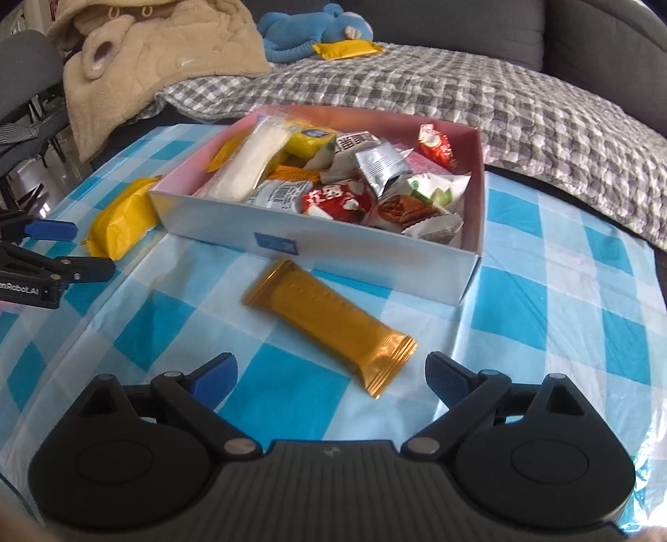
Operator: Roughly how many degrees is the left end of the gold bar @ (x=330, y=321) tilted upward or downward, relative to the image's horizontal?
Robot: 36 degrees upward
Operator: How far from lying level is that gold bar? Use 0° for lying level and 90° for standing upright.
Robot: 2 degrees
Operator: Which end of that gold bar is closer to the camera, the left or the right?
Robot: The right end
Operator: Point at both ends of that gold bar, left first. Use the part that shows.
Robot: (x=260, y=270) and (x=401, y=371)
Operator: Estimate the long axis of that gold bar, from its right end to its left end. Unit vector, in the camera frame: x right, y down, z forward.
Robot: (-0.76, -0.48, 0.43)
